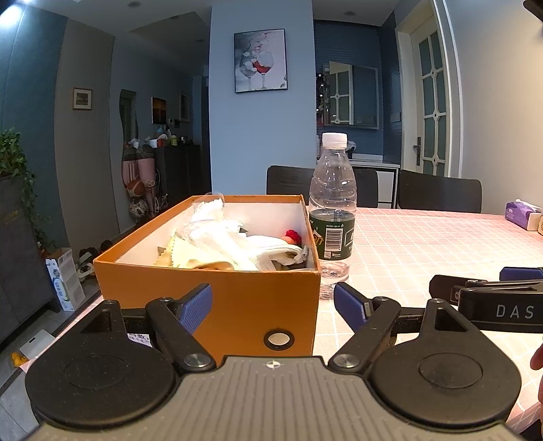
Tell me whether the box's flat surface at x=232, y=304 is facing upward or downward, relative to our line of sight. down
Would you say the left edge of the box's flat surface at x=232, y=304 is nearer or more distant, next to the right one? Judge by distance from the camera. more distant
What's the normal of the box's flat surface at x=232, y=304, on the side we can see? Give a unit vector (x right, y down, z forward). [-0.10, 0.27, -0.96]
